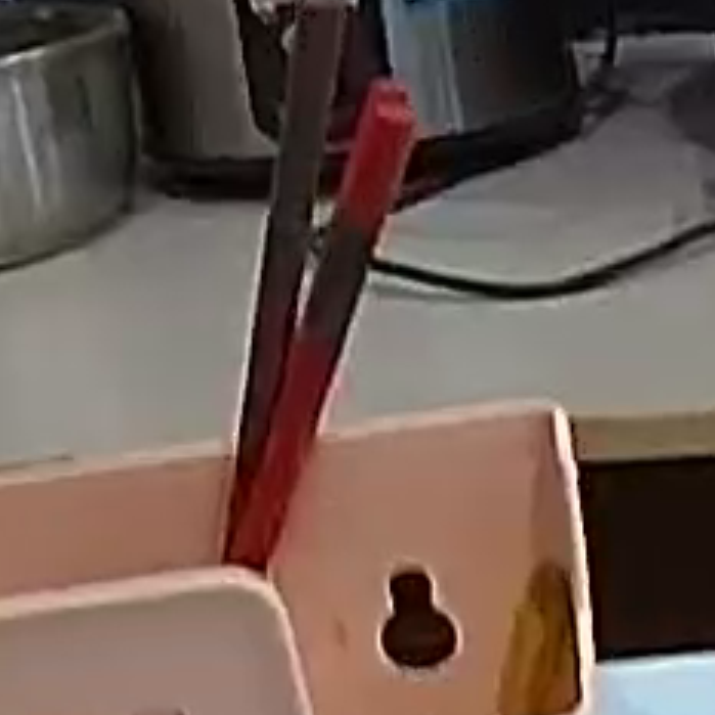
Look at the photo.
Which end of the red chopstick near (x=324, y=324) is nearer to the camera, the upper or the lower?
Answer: the upper end
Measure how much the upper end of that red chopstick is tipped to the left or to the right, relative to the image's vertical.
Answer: 18° to the right
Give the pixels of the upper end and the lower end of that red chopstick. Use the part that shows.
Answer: (x=401, y=81) and (x=247, y=569)
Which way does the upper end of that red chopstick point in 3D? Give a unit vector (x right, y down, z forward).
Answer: x=0.29, y=-0.88, z=-0.38
